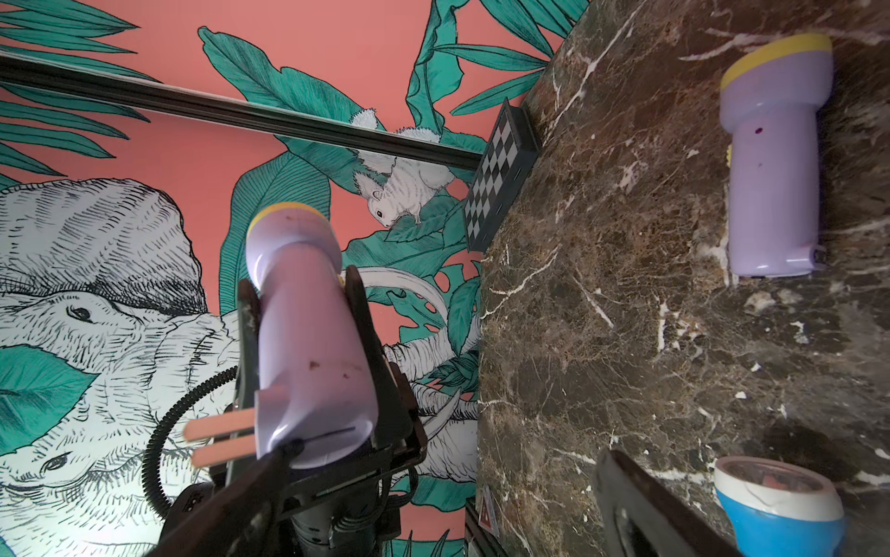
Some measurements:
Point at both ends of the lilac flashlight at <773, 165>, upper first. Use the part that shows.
<775, 41> and <771, 276>
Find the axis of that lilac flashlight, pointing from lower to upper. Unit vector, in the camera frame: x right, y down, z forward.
x=0.01, y=-1.00, z=0.01
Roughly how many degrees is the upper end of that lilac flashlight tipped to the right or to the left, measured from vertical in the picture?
1 degree right
